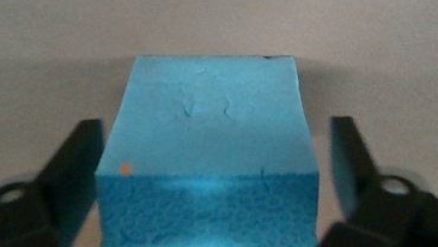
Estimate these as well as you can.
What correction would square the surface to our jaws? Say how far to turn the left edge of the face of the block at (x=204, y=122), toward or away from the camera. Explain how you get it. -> Normal (right, down, forward): x=0.03, y=-0.81, z=-0.59
Line between the fingertips: x=1.00, y=0.00, z=-0.06
Result: turn it away from the camera by 4 deg
